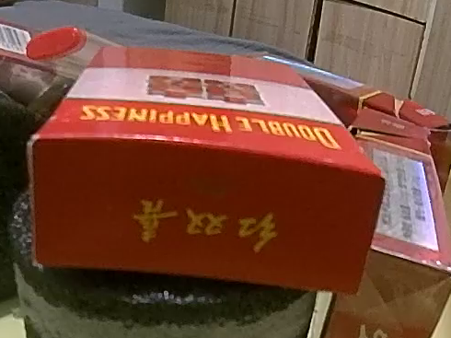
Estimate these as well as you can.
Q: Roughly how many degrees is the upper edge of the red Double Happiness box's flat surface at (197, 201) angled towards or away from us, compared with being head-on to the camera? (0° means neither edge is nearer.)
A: towards by 27 degrees
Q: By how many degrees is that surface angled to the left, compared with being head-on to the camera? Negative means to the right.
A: -2
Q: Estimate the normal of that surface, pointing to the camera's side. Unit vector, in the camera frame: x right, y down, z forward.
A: [0.07, 0.40, -0.91]
